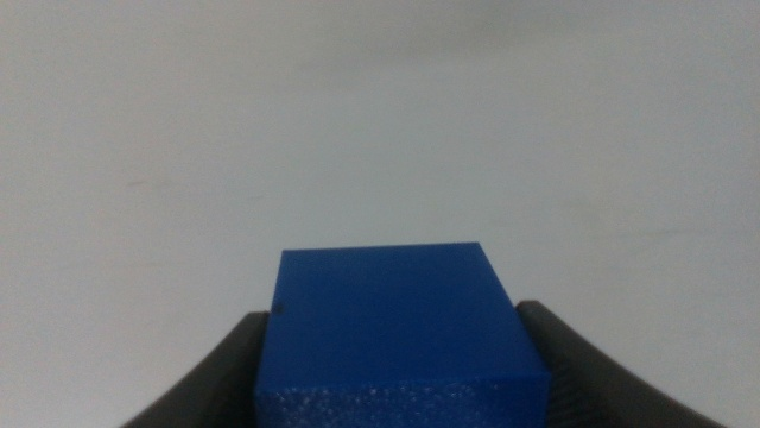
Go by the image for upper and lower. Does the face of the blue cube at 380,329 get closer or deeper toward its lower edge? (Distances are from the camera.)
closer
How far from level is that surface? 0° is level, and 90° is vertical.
84°
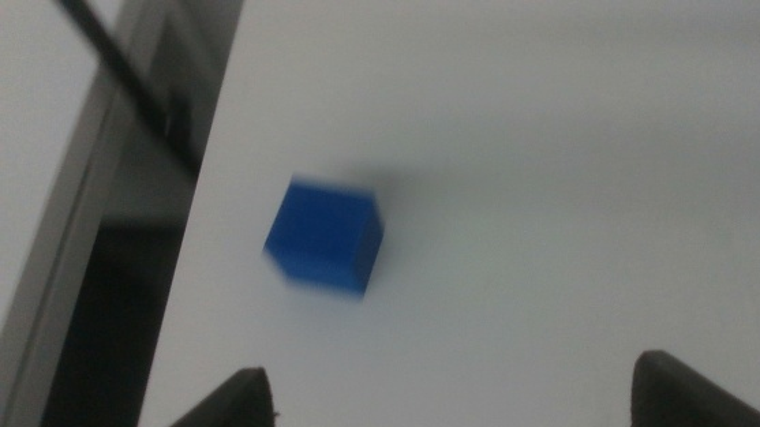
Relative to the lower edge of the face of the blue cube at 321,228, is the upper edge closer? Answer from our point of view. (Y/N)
N
